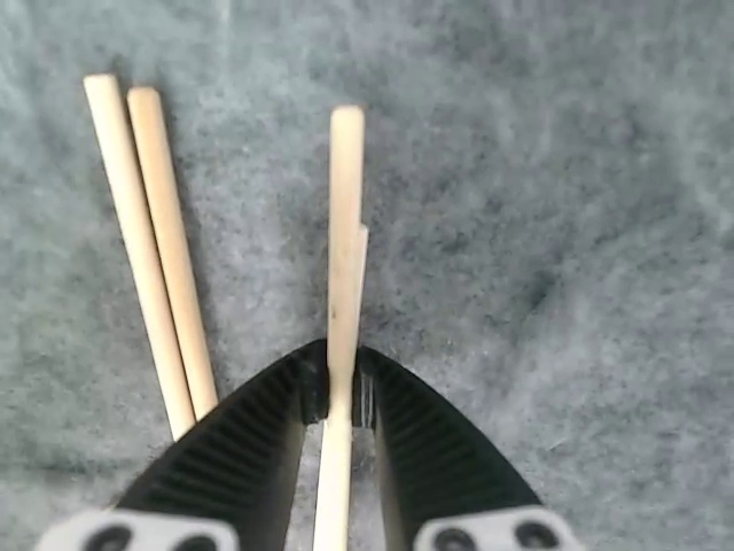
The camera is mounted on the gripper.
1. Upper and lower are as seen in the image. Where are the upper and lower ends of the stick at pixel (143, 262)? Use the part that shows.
(99, 75) and (184, 436)
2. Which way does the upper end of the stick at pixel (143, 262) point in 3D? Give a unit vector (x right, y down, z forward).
[-0.07, -0.93, -0.36]
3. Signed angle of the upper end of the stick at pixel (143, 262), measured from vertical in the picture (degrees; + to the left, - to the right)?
13
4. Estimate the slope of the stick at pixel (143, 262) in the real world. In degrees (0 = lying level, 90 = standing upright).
1°
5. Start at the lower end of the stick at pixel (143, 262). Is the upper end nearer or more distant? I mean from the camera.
nearer
